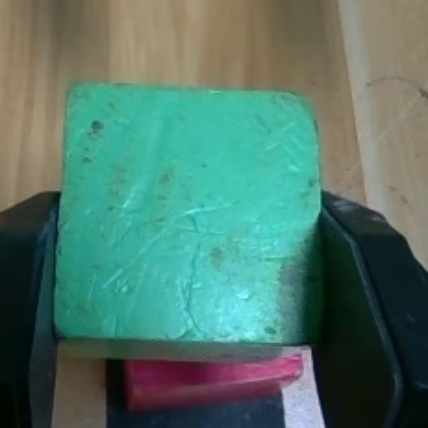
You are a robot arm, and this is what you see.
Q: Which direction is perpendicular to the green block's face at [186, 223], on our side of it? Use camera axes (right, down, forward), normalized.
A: x=0.13, y=-0.25, z=-0.96
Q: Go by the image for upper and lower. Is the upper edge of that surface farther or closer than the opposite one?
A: Farther.
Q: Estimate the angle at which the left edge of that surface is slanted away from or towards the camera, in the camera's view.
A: Towards the camera by 5°.
